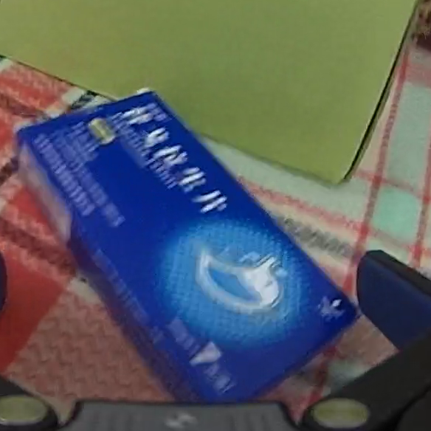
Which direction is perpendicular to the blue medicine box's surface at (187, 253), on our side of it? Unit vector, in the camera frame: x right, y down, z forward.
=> x=0.20, y=-0.62, z=-0.76
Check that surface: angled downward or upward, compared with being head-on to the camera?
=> Up
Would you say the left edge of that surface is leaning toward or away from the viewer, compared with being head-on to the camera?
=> Toward
